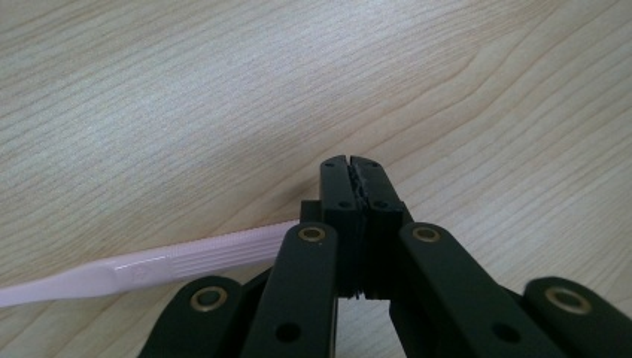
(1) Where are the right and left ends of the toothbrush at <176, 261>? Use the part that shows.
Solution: <300, 235> and <0, 300>
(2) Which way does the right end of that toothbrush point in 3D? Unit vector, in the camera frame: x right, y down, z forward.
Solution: x=0.97, y=-0.19, z=0.15
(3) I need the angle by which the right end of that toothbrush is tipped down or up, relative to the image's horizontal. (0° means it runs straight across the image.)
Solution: 12° up
